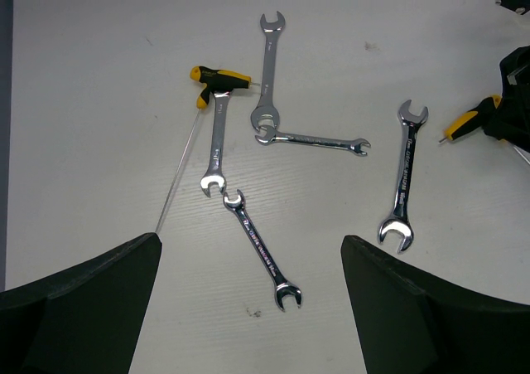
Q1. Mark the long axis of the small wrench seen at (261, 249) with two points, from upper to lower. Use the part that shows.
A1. (228, 191) and (295, 309)

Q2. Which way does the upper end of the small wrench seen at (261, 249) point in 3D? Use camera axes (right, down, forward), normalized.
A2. x=-0.49, y=-0.82, z=0.27

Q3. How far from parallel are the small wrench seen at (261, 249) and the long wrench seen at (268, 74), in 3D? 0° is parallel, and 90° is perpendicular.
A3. 34 degrees

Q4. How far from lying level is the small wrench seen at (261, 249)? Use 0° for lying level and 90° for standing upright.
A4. 0 degrees

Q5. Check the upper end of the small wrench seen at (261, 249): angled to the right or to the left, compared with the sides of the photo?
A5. to the left

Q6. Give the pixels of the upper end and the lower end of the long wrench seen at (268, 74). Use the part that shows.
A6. (273, 10) and (264, 130)

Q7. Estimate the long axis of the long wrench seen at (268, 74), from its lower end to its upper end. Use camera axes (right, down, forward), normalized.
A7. x=0.07, y=-0.96, z=0.28

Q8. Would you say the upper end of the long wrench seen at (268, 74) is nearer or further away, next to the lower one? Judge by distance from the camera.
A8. further away

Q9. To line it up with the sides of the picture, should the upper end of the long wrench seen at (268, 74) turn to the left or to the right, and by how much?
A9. turn it 4 degrees to the left

